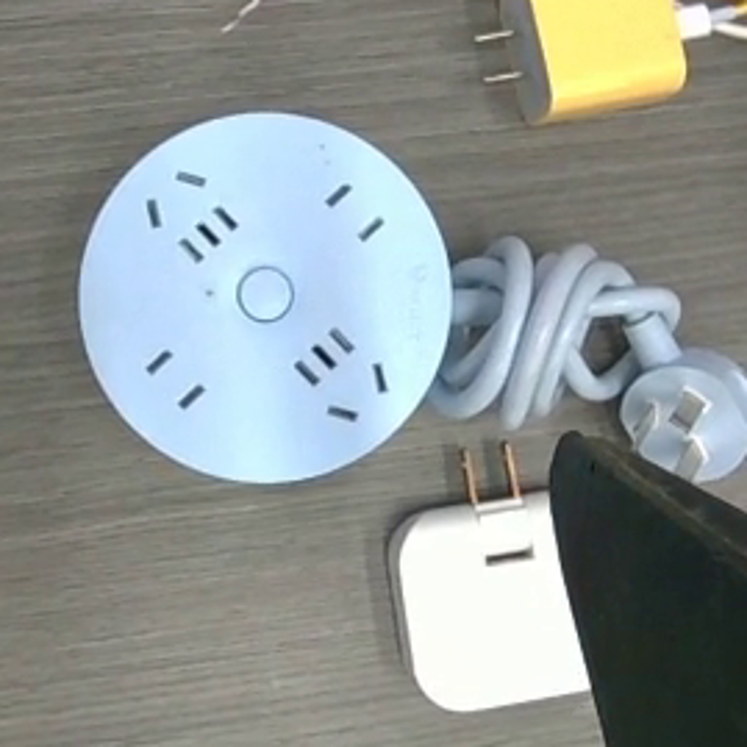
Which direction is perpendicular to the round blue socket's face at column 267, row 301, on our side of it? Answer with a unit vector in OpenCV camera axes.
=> [0.11, -0.04, -0.99]
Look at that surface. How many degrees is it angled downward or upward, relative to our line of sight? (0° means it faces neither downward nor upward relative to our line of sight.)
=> 6 deg upward
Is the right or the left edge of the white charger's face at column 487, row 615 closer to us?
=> the left edge
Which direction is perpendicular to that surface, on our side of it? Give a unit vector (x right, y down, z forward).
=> [0.20, -0.05, -0.98]
